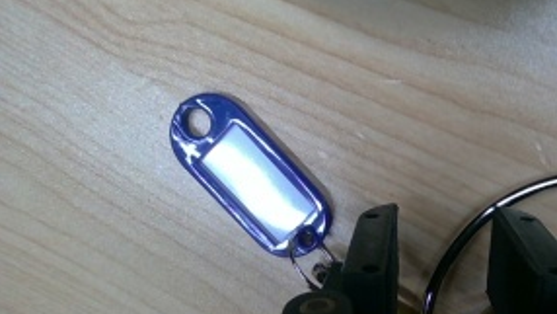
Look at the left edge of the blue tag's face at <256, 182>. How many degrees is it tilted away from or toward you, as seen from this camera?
Away by 22°
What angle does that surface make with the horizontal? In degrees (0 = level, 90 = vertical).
2°
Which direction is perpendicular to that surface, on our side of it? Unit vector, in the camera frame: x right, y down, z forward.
[-0.32, 0.09, -0.94]
